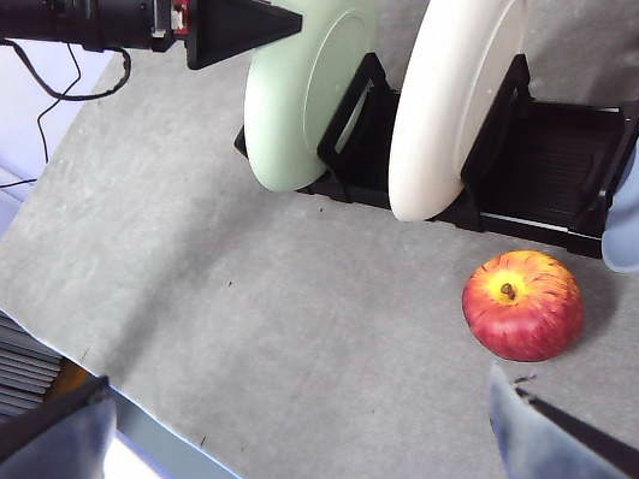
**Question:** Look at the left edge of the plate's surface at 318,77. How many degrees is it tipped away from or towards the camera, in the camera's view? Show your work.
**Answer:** Normal (right, down, forward): x=0.83, y=0.38, z=-0.41
Result: Towards by 59 degrees

